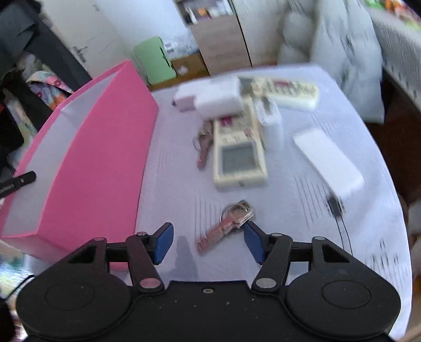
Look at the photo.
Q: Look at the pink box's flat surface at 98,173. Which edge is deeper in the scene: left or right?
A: Right.
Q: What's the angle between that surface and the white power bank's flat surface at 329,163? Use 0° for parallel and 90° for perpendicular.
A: 87 degrees.
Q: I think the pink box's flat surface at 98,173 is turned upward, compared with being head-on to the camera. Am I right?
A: Yes.
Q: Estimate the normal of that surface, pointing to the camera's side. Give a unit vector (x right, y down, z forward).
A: x=0.95, y=-0.21, z=-0.22
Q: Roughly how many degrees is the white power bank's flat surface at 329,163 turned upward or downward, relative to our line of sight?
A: 38 degrees up.
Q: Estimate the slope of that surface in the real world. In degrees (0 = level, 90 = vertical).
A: 3 degrees.
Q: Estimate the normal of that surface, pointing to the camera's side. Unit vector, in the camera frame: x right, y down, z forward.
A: x=-0.36, y=-0.57, z=-0.74
